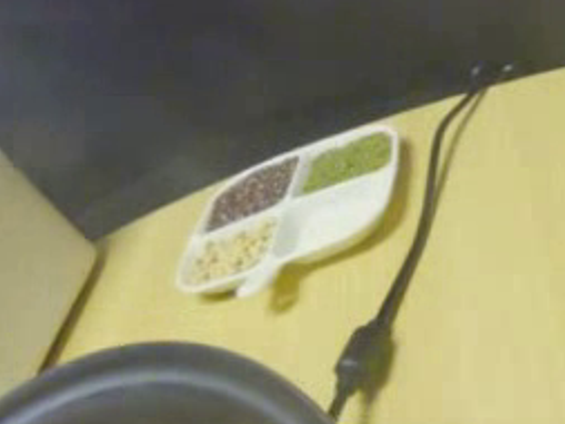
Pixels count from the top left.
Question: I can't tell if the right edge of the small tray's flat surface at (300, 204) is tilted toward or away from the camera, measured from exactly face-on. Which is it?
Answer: Toward the camera.

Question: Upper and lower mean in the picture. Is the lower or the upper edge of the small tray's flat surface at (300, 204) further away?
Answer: The upper edge.

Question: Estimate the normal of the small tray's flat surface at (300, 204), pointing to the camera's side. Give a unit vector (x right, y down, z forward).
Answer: (-0.49, -0.73, -0.47)

